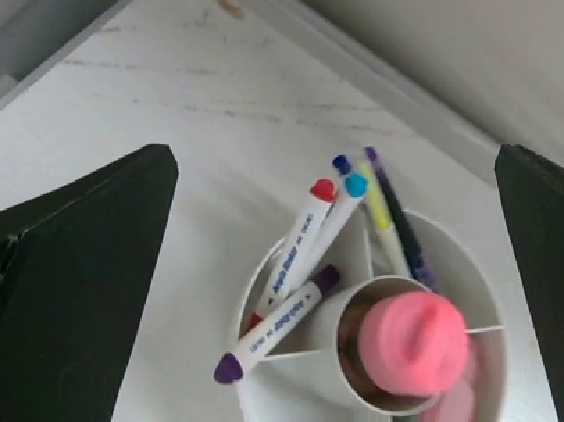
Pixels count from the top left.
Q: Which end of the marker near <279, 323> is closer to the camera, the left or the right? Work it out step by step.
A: Ends: right <337, 270>; left <216, 381>
Axis, left to right (right, down, forward): x=0.64, y=-0.42, z=0.65
Result: Left
